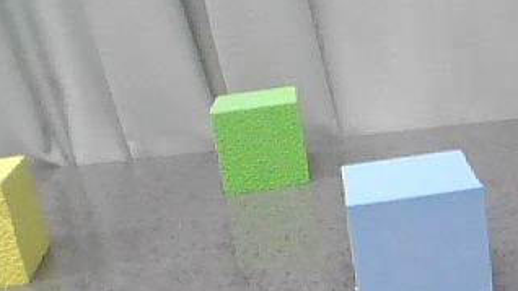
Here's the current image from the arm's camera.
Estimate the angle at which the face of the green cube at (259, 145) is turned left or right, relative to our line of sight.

1 degree left

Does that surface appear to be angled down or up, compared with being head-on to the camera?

down

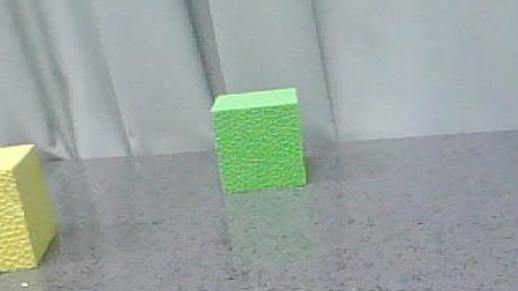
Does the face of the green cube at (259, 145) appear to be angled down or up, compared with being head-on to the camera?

down

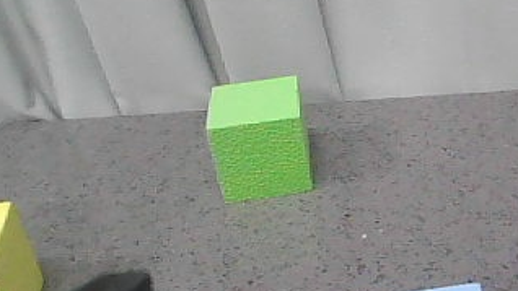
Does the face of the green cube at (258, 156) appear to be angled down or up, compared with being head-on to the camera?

down

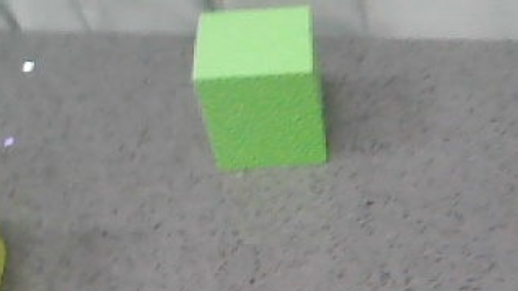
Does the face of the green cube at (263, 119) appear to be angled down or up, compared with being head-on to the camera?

down

